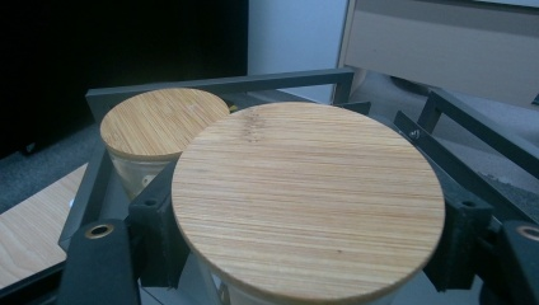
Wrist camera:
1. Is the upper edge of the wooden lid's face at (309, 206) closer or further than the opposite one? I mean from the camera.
further
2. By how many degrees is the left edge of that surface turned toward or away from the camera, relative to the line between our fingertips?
0 deg
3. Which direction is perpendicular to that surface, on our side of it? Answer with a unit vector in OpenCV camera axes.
[0.01, -0.74, -0.67]
